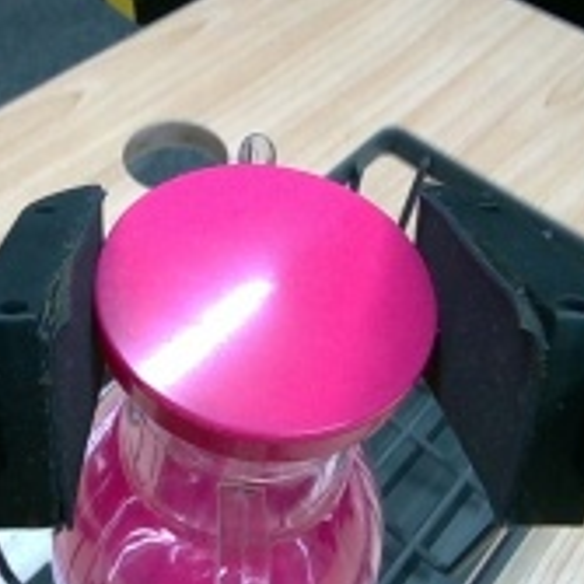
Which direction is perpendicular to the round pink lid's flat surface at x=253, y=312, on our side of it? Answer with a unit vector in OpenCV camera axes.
x=0.15, y=-0.60, z=-0.79
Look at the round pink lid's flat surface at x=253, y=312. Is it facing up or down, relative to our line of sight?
Up.
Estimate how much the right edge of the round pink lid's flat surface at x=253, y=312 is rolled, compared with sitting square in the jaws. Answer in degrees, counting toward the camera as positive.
-3
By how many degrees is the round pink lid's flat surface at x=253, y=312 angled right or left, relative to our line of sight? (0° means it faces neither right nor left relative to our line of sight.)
8 deg right.
